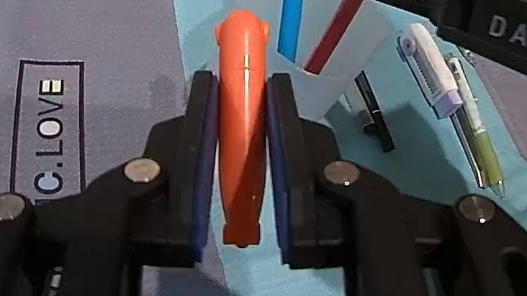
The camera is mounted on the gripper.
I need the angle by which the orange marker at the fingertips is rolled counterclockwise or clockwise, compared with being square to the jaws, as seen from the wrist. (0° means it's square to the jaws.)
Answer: 0 degrees
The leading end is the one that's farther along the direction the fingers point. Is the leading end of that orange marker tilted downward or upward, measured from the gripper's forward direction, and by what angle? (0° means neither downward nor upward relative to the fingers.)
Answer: Up by 47 degrees
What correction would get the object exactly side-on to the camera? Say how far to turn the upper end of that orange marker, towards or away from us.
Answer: Turn it towards us by 9 degrees
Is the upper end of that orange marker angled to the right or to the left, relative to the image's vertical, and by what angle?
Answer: 0 degrees
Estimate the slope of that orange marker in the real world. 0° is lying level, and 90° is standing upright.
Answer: 20 degrees
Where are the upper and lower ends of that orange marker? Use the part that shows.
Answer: (243,9) and (242,246)
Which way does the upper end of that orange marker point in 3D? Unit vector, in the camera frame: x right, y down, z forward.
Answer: [-0.01, -1.00, 0.09]
